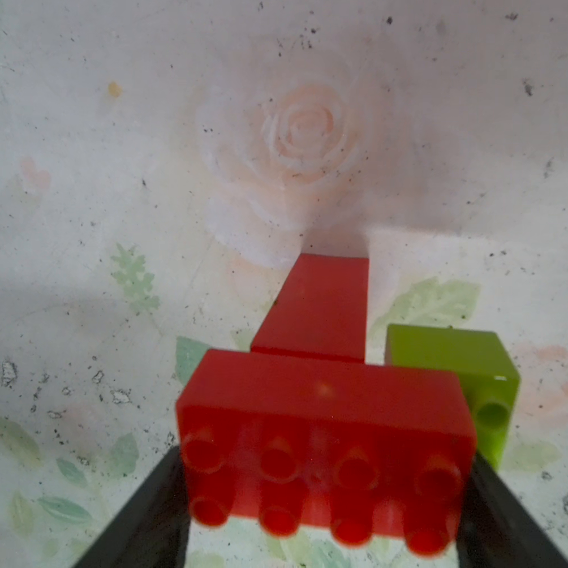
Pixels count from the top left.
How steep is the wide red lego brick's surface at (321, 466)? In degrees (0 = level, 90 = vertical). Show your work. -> Normal (right, down, forward): x=-0.18, y=0.29, z=-0.94
Up: x=-0.23, y=0.37, z=-0.90
Result: 6°
